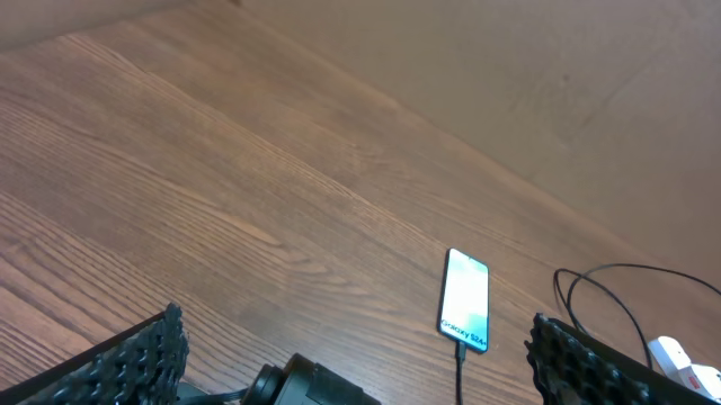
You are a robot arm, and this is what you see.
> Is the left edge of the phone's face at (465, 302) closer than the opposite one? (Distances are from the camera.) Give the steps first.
Normal (right, down, forward): [0.39, -0.64, -0.67]
Result: yep
